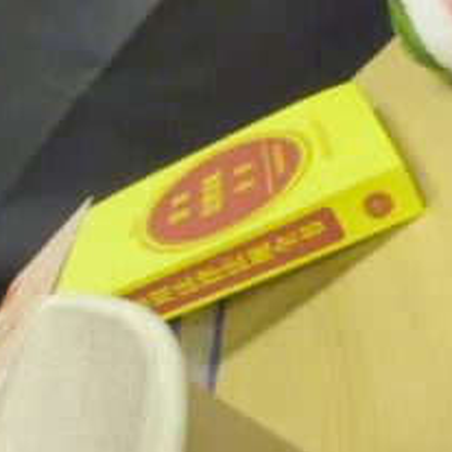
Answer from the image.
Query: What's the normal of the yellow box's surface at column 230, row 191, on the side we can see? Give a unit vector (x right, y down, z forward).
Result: (-0.48, -0.73, -0.48)
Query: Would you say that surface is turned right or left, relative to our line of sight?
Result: left
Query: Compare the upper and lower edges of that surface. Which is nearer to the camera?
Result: lower
